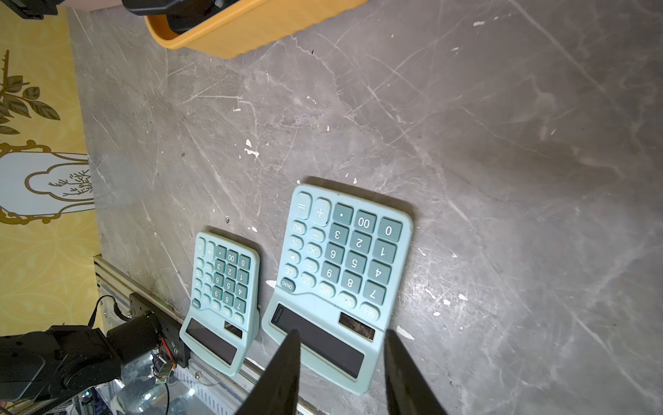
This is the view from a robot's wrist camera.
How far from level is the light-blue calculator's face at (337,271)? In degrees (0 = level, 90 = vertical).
8°.
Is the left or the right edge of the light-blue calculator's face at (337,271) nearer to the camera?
Right.
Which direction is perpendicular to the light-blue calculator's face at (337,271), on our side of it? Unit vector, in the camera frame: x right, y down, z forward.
(-0.48, 0.00, -0.88)
